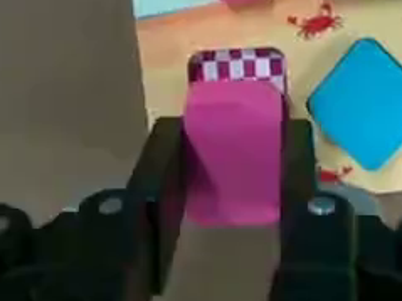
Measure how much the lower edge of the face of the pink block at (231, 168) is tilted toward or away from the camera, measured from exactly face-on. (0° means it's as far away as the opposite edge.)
Away by 32 deg.
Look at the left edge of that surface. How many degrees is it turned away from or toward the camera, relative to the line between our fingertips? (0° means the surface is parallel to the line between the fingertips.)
Toward by 4 deg.
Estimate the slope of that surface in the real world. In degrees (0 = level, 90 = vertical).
3 deg.
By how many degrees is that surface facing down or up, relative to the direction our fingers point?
Down by 5 deg.
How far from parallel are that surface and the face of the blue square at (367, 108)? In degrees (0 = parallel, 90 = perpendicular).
4 deg.
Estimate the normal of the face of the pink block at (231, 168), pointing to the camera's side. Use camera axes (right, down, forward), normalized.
(-0.03, 0.50, -0.87)
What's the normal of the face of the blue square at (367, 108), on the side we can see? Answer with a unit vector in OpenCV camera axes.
(-0.07, 0.45, -0.89)
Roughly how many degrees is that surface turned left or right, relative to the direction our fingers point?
Right by 3 deg.
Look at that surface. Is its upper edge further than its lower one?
No.
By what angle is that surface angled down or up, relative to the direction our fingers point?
Down by 2 deg.
